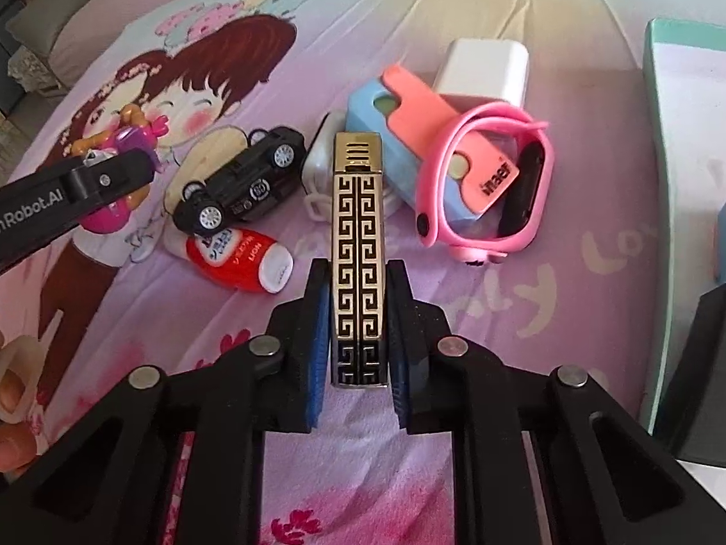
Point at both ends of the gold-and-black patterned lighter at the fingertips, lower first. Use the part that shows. (360, 387) and (354, 131)
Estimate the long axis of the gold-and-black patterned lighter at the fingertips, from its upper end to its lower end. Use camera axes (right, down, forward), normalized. (0.03, 0.97, -0.23)
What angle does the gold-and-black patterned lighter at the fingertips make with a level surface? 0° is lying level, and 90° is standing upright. 9°
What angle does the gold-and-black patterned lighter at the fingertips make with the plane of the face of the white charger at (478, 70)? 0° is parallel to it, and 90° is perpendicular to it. 10°
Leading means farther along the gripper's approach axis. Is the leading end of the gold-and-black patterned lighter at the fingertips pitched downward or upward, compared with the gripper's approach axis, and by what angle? Upward by 47°
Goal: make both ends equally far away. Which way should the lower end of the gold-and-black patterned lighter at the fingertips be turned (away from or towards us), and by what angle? Turn it away from us by 17°
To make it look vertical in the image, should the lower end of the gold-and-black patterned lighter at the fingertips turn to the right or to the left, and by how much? Turn it to the left by 1°
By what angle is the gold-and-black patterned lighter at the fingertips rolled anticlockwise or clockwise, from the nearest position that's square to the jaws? Anticlockwise by 2°
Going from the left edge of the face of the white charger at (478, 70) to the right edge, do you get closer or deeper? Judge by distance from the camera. Closer
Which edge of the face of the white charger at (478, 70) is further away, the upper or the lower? The upper edge
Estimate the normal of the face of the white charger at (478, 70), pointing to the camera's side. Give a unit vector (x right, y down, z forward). (-0.30, -0.38, -0.88)
